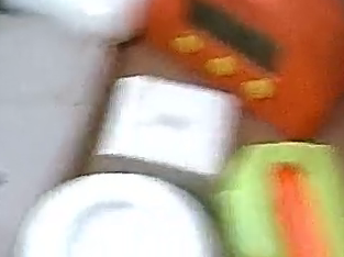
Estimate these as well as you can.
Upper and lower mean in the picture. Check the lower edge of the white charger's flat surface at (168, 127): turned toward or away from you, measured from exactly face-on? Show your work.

Normal (right, down, forward): x=0.04, y=-0.59, z=-0.80
Result: toward me

